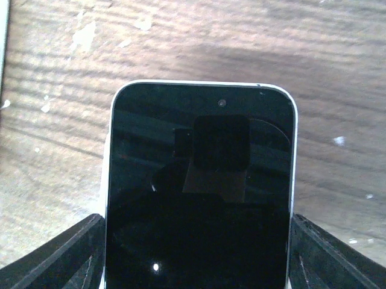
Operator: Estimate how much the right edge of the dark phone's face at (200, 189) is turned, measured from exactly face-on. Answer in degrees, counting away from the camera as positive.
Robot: -2
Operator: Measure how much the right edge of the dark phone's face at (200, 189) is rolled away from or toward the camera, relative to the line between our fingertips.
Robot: Toward by 3 deg
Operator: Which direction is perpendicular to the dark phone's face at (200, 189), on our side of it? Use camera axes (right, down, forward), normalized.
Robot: (-0.06, -0.03, -1.00)
